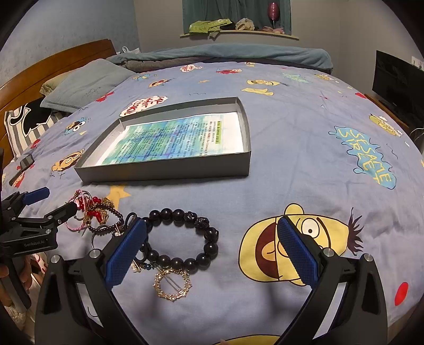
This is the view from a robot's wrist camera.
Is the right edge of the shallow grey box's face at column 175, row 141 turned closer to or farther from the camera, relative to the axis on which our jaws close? Closer
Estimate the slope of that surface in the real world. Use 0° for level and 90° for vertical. 1 degree
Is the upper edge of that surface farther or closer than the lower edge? Farther
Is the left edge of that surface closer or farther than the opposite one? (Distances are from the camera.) Farther
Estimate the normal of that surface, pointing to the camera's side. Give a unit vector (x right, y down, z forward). (-0.14, -0.70, -0.70)
